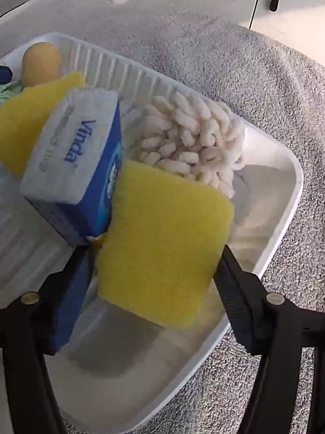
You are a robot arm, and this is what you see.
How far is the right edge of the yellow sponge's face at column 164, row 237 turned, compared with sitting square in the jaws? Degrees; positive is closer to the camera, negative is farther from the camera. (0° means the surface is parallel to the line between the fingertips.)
6

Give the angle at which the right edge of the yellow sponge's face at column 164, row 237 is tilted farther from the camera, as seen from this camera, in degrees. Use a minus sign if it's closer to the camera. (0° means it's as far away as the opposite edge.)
-3

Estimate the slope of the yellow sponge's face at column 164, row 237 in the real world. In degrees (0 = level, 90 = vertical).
13 degrees

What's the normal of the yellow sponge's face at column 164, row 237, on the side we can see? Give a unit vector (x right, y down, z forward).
[-0.06, -0.18, -0.98]

